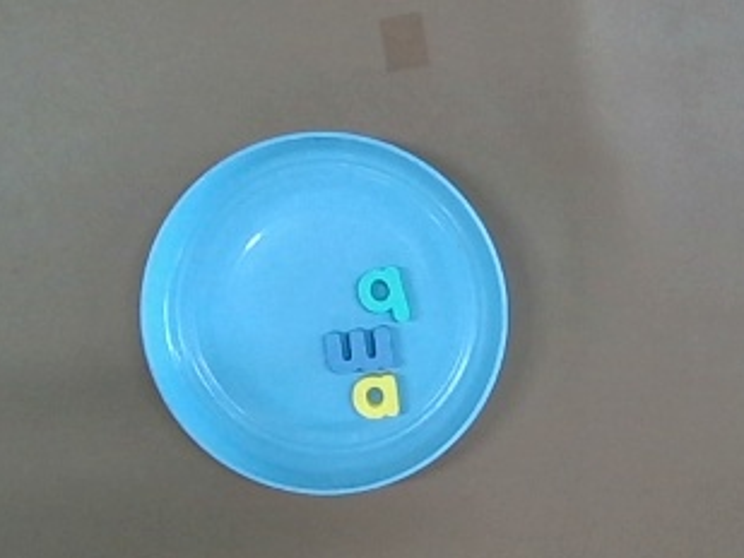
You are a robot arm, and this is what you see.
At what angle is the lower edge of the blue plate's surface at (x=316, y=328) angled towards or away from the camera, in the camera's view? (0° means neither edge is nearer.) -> 8° away from the camera
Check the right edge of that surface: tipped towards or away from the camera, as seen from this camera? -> towards the camera
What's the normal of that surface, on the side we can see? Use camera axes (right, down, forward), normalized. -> (-0.14, 0.08, -0.99)
